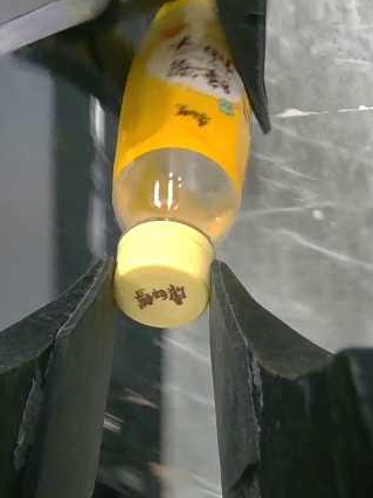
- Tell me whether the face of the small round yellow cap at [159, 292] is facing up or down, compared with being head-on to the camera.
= Down.
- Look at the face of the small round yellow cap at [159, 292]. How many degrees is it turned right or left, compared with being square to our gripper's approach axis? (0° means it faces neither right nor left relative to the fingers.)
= 2 deg left.
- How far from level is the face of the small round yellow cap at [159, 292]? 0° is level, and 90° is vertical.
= 35 deg.
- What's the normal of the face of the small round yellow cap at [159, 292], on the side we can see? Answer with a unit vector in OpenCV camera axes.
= x=-0.03, y=0.53, z=-0.84
